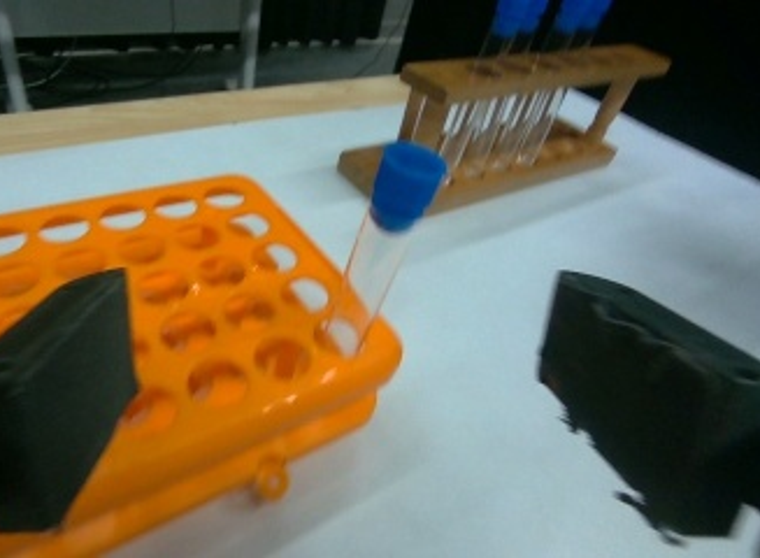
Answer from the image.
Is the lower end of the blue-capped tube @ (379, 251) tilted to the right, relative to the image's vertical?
No.
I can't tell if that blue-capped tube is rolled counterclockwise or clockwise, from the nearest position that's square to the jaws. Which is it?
CW.
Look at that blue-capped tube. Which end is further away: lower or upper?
Lower.
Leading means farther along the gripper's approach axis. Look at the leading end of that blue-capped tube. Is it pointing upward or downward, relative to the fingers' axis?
Down.
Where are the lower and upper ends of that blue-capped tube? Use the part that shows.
(338, 351) and (422, 147)
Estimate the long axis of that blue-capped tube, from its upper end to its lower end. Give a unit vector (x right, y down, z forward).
(-0.29, 0.67, 0.68)
